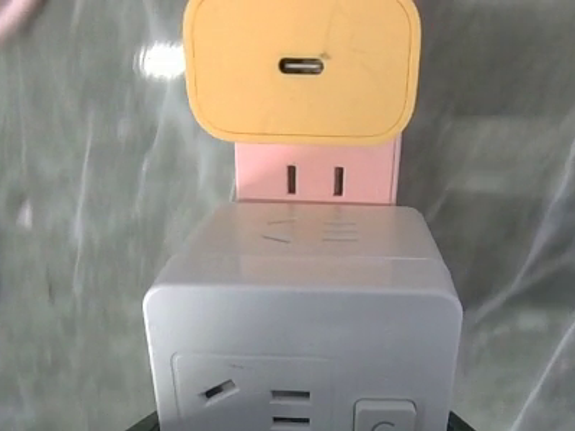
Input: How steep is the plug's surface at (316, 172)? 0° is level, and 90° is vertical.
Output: 8 degrees
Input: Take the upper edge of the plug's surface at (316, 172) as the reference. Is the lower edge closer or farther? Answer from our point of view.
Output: Farther
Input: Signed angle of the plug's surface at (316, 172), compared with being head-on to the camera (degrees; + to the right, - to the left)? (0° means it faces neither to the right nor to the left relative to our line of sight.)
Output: -17
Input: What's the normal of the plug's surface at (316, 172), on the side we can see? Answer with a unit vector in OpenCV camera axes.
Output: x=-0.33, y=0.37, z=-0.87
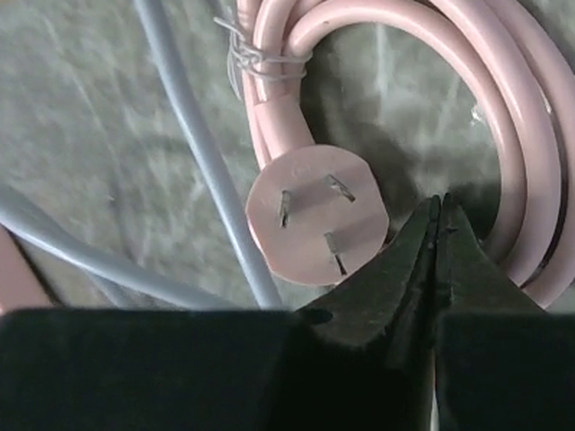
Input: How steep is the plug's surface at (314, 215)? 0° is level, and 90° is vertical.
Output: 58 degrees
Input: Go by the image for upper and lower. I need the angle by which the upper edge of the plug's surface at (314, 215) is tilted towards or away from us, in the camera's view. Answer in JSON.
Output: {"direction": "towards", "degrees": 6}
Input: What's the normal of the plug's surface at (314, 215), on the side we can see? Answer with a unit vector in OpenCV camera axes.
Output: x=0.02, y=0.10, z=-0.99
